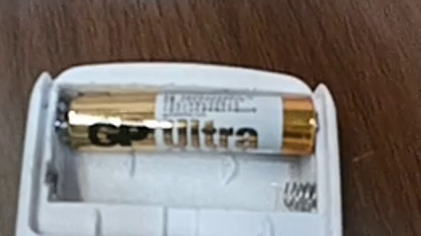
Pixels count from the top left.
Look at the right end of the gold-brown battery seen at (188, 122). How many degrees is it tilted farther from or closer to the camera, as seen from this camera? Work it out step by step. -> Ends: right (317, 127); left (58, 122)
Axis, left to right (right, down, forward): [1.00, 0.02, 0.07]
Result: farther by 2°
